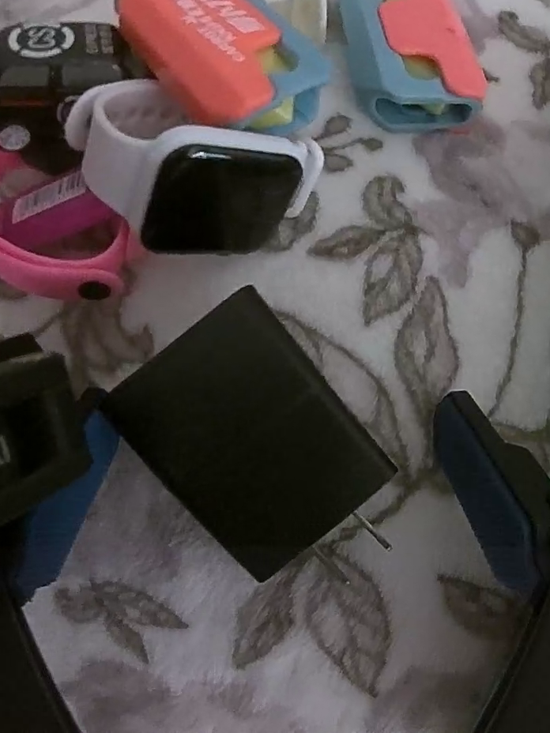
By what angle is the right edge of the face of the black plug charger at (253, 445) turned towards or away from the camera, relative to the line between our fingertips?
1° towards
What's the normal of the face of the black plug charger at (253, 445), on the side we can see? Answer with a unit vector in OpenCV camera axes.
[-0.01, -0.05, -1.00]
